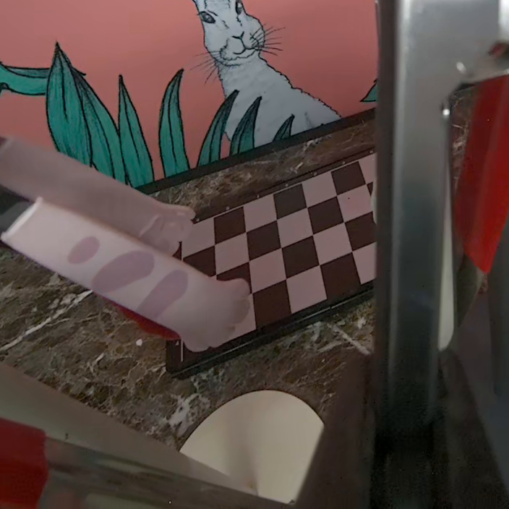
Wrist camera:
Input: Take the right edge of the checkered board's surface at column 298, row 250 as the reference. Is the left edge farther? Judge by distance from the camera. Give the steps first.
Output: Normal (right, down, forward): (-0.36, -0.50, -0.79)
Result: Yes
